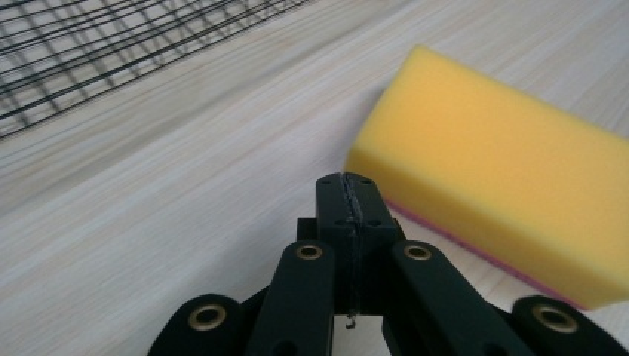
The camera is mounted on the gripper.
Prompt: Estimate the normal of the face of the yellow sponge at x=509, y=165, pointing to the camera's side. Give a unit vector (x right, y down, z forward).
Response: (0.11, -0.46, -0.88)

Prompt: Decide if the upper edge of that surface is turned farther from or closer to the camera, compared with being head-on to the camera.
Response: Farther.

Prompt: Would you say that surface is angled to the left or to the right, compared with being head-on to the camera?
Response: Right.

